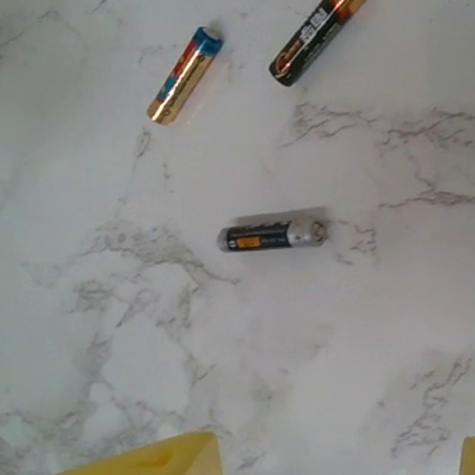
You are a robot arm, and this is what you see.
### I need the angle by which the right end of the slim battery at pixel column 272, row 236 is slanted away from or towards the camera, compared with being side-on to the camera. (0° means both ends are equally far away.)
Towards the camera by 36°

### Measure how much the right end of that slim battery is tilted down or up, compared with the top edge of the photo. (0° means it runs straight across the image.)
Up by 6°

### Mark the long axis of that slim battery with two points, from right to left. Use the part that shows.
column 326, row 230 and column 217, row 242

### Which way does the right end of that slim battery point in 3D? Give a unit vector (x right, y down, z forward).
[0.77, -0.09, -0.63]

